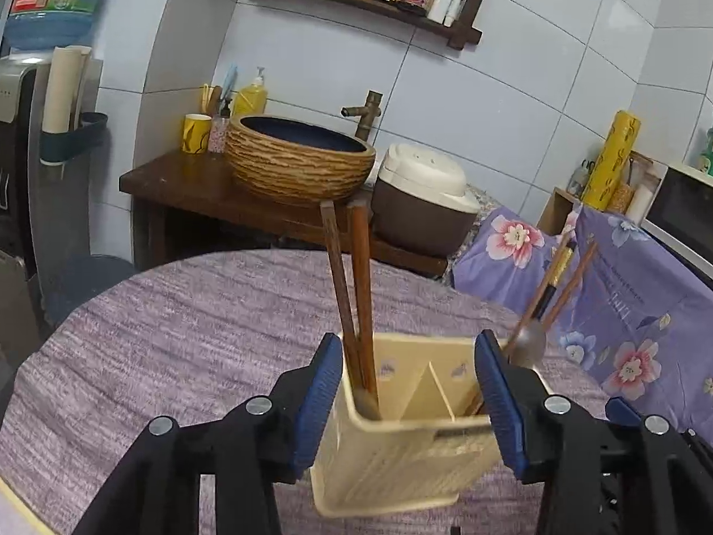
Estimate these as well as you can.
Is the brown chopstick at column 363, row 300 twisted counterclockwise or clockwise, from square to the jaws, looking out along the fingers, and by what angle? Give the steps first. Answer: Ends: upper column 358, row 201; lower column 370, row 399
Axis, lower to upper (right, down, forward): [-0.05, -0.95, -0.30]
Fingers: [0.13, -0.31, 0.94]
Result: 1 degree counterclockwise
